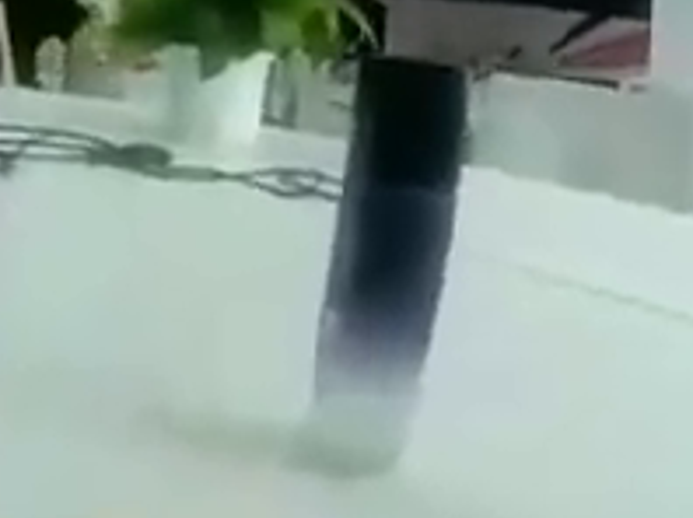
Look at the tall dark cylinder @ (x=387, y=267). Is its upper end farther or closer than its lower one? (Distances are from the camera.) Closer
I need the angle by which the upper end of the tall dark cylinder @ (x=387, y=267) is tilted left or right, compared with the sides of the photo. 11 degrees right
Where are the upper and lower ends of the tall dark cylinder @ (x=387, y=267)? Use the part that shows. (x=415, y=62) and (x=339, y=468)
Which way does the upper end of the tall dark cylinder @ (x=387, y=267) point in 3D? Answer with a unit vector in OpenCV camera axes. (0.16, -0.96, -0.24)
